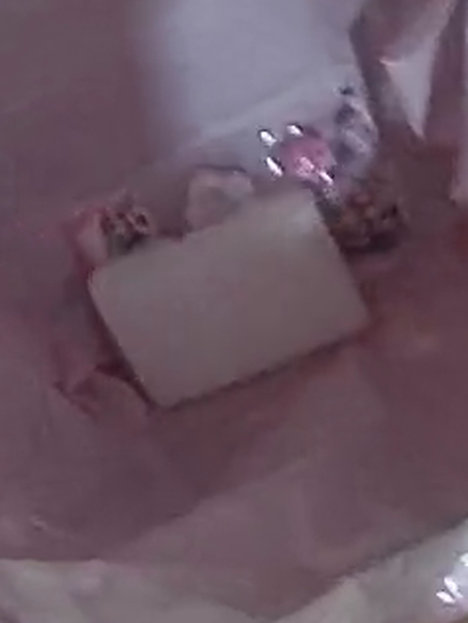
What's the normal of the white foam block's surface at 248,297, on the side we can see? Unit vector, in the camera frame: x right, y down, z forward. x=0.02, y=0.26, z=-0.97
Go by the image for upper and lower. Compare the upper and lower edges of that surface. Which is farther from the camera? The lower edge.
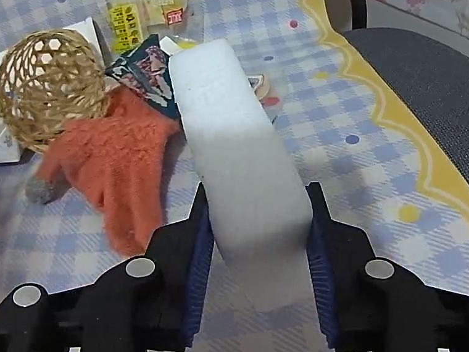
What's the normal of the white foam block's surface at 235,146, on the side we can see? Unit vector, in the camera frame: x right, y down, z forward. x=-0.22, y=-0.57, z=-0.79
